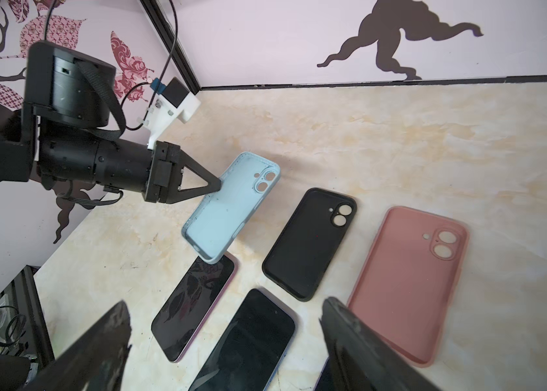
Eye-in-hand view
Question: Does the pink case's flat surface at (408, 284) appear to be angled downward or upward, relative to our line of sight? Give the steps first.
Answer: Normal (right, down, forward): (-0.27, -0.58, -0.77)
Result: up

